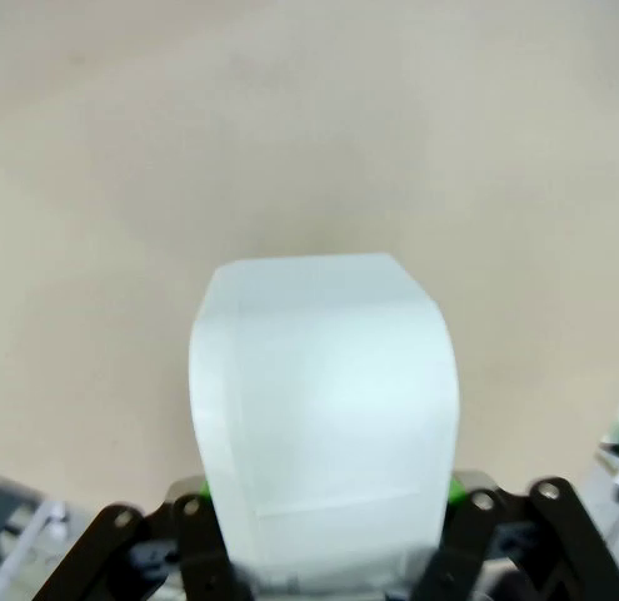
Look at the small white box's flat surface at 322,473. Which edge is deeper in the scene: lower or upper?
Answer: The lower edge
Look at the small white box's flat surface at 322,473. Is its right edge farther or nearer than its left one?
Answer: Farther
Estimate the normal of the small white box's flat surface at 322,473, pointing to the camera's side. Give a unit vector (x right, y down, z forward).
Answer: [0.13, 0.18, -0.97]
